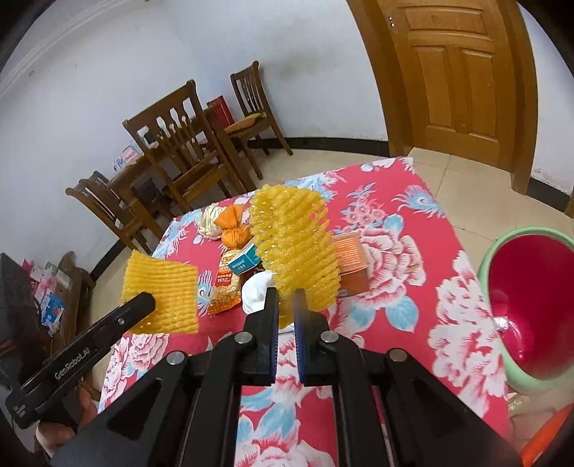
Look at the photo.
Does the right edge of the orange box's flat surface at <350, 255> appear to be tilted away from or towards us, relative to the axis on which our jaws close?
Towards us.
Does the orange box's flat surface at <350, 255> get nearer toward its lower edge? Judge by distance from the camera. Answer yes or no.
Yes.
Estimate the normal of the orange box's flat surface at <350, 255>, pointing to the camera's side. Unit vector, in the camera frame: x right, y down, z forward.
(-0.29, -0.69, -0.66)
